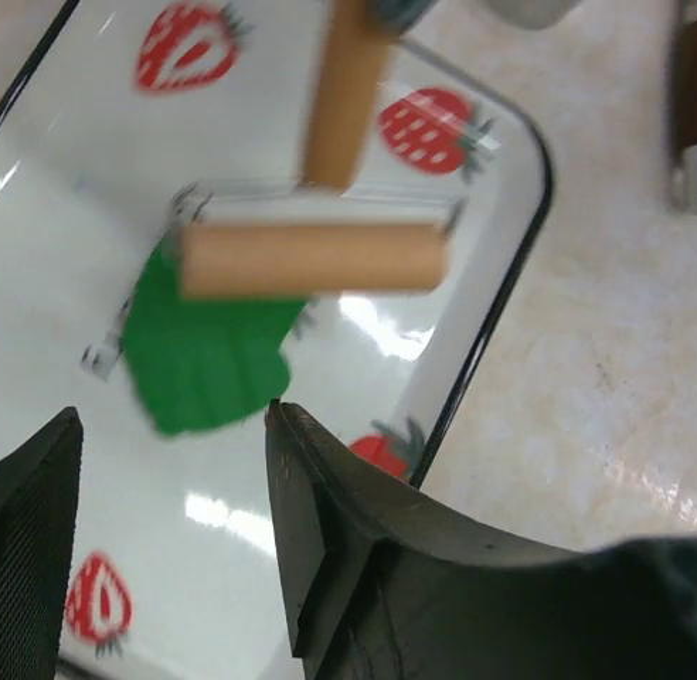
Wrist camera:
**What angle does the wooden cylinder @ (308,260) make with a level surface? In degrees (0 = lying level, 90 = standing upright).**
3 degrees.

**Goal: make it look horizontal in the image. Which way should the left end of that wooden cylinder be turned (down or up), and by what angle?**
Turn it up by 2 degrees.

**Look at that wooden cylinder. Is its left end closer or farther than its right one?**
Closer.

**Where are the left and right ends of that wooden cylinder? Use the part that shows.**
(180,265) and (447,255)

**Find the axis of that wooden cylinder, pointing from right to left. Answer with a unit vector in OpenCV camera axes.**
[-0.95, 0.04, -0.32]

